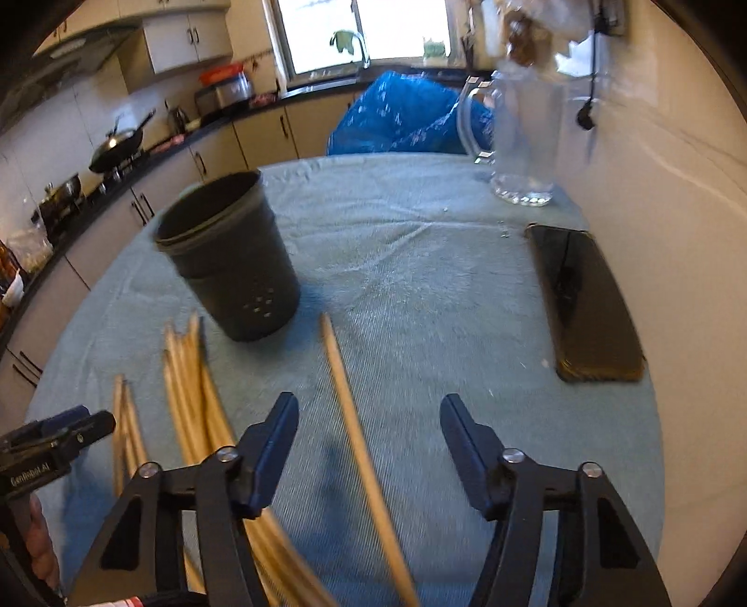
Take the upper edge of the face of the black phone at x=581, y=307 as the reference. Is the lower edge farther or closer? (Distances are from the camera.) Closer
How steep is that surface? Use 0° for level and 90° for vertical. 4 degrees
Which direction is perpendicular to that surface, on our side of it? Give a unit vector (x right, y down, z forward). (-0.18, -0.66, -0.73)
